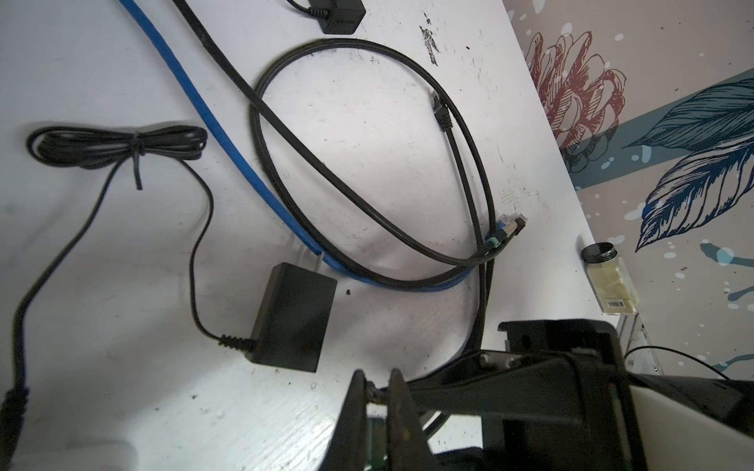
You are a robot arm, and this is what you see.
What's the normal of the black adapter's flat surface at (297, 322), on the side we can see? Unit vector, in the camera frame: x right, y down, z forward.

(0.57, -0.21, -0.80)

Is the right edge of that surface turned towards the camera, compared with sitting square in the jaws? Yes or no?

No.

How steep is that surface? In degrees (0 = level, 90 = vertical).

1°.

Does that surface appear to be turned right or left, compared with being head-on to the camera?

Right.

